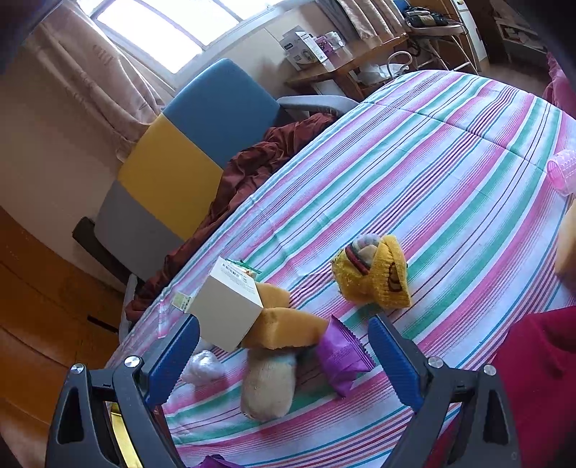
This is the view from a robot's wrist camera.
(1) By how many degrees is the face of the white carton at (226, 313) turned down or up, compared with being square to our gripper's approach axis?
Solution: 7° up.
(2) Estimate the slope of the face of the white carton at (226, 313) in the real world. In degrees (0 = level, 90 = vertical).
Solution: 63°.
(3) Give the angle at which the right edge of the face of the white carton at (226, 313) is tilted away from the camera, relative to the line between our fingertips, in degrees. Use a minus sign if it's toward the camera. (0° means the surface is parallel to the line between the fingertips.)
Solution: 10
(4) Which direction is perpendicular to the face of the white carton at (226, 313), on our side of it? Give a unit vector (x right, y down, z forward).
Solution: [0.20, 0.05, -0.98]
